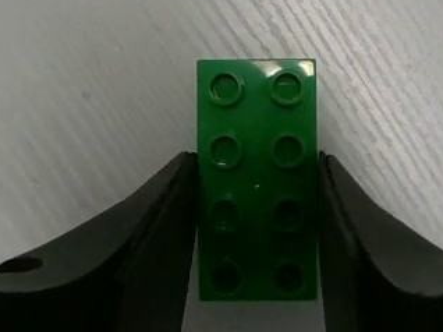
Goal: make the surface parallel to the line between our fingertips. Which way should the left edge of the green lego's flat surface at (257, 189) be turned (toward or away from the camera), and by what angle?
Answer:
turn it 1° away from the camera
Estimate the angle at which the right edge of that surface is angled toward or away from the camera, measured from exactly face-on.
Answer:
2° toward
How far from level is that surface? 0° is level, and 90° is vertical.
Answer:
1°
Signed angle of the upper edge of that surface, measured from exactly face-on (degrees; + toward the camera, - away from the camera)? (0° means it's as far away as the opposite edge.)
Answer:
7
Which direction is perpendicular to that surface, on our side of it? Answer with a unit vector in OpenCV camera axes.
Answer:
x=-0.09, y=0.09, z=-0.99
